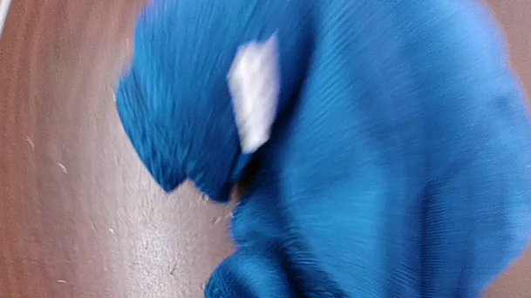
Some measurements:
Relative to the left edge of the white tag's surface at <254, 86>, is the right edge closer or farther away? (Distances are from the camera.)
farther away

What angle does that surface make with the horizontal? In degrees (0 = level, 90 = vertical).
17 deg

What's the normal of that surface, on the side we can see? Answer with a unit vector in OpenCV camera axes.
x=0.25, y=0.00, z=-0.97

